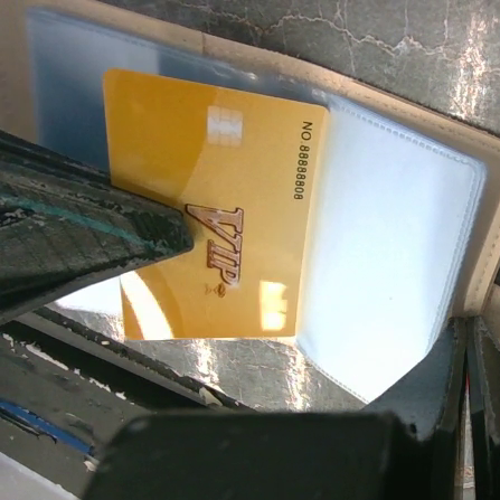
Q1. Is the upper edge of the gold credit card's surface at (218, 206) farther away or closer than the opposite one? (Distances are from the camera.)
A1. Closer

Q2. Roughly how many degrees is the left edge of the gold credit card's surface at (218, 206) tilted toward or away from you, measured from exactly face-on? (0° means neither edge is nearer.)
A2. 6 degrees away

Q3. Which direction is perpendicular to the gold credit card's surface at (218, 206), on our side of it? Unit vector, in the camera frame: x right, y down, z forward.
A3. (-0.04, 0.48, -0.88)

